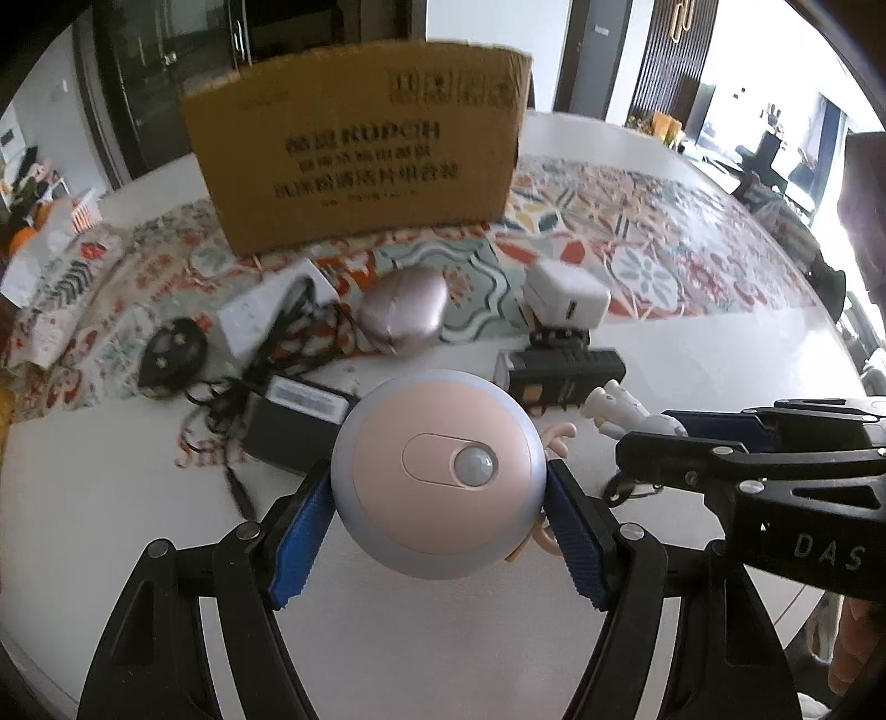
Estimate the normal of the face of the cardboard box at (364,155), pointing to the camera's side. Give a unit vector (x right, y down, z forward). [0.19, 0.83, -0.52]
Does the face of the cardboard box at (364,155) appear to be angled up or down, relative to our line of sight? Down
